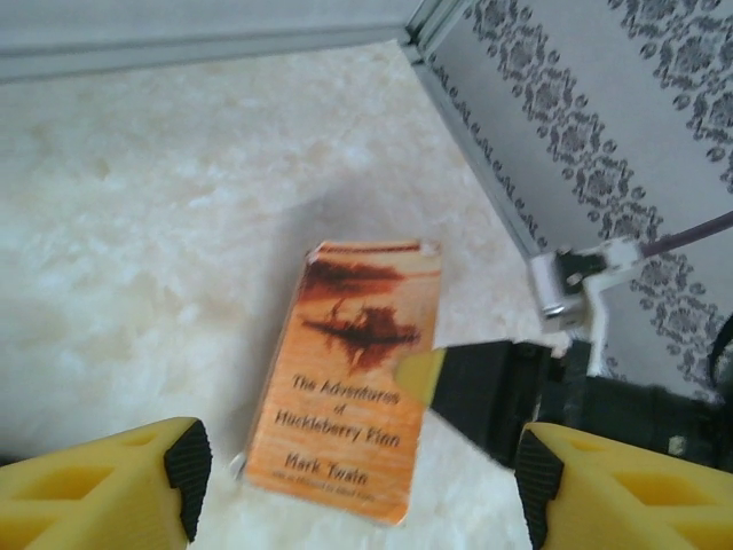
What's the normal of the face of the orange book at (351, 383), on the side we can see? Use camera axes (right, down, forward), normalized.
x=-0.18, y=-0.41, z=-0.90
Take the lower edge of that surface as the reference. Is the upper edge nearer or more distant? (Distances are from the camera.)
More distant
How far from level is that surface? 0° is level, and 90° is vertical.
37°
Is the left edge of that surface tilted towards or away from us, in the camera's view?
Away
